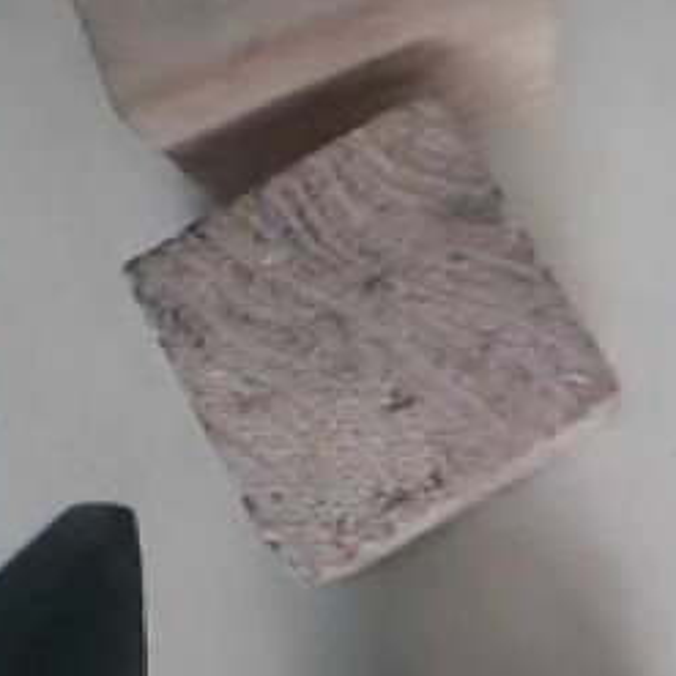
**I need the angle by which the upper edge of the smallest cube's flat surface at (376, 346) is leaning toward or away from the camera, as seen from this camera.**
away by 7°

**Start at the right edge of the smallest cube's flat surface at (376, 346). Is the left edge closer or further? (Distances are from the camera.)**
further

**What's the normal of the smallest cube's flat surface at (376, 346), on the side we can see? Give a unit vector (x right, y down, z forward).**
x=-0.18, y=-0.12, z=-0.98

